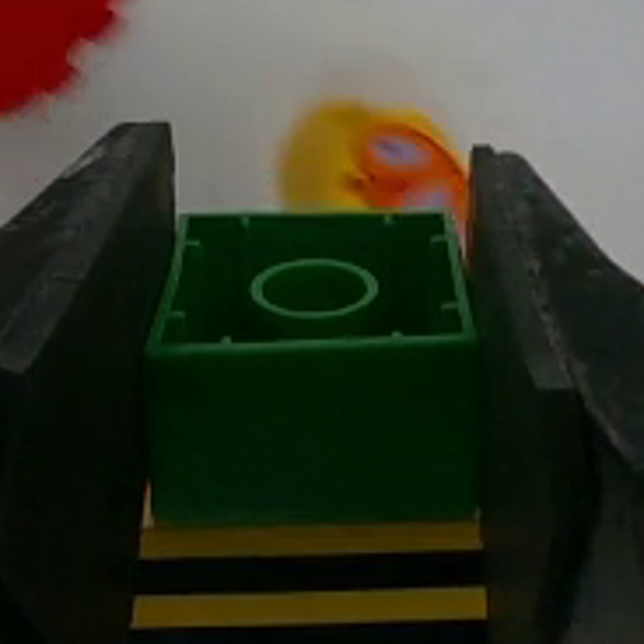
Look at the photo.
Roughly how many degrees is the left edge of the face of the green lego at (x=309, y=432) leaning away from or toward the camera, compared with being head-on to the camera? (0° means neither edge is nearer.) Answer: away from the camera by 2°
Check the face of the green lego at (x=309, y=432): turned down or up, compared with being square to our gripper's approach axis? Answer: up
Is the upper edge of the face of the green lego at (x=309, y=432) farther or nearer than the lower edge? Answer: nearer
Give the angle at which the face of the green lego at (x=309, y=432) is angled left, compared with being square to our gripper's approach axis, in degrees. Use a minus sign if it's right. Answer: -1
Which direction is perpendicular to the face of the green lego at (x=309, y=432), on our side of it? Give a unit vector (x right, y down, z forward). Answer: (-0.02, 0.47, -0.88)
